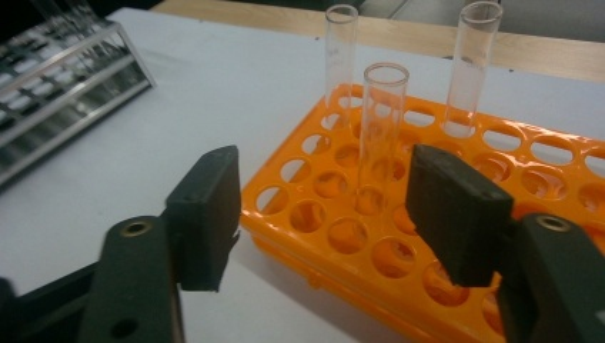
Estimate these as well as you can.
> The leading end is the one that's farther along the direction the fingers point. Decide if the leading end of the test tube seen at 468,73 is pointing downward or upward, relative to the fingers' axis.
Downward.
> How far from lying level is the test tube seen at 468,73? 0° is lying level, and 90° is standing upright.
82 degrees.
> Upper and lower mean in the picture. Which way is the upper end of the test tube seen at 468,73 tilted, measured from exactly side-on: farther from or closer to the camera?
Closer to the camera.
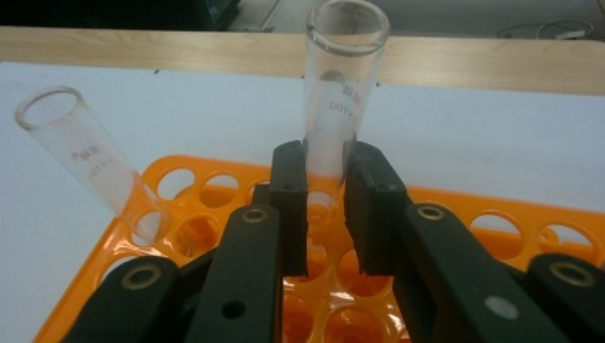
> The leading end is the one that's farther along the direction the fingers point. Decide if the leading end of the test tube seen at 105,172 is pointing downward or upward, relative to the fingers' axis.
Downward.
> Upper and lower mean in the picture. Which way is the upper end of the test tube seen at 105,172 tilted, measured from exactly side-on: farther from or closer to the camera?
Closer to the camera.
